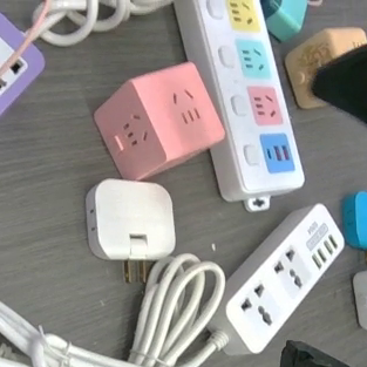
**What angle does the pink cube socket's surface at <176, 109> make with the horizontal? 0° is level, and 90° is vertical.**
1°

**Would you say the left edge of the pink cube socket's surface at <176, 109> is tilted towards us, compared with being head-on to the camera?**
Yes

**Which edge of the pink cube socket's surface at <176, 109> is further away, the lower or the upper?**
Upper

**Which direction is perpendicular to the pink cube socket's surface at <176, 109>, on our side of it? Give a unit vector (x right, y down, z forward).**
x=0.58, y=-0.29, z=-0.77

